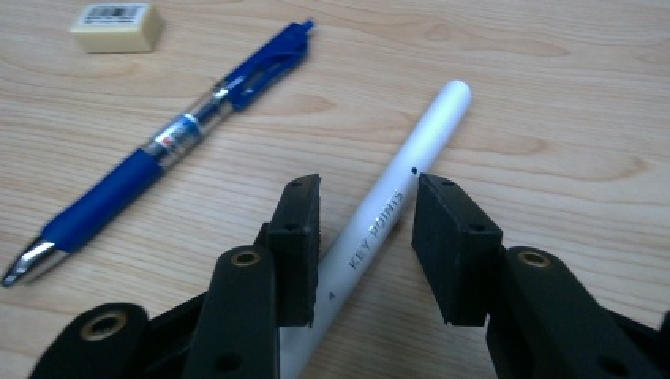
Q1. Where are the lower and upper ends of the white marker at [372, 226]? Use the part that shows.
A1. [280, 376] and [460, 81]

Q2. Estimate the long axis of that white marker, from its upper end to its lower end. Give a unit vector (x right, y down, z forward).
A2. (-0.53, 0.75, -0.40)

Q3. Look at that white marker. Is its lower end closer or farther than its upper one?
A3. Closer.

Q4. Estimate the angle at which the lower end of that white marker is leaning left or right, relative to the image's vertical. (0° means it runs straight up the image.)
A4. 31 degrees left.

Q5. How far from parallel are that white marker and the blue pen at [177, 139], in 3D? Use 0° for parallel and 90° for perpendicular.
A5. 5 degrees.

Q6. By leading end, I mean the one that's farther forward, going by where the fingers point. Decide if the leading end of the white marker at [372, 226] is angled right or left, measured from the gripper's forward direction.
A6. Right.

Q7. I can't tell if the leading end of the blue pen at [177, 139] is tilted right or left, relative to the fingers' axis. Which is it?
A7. Right.

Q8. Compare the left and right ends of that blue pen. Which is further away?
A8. The right end.

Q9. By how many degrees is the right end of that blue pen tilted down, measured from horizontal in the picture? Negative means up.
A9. -40

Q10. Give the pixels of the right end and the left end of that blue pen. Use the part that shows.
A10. [314, 26] and [3, 284]

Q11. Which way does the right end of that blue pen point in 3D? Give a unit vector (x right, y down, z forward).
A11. (0.59, -0.70, 0.40)

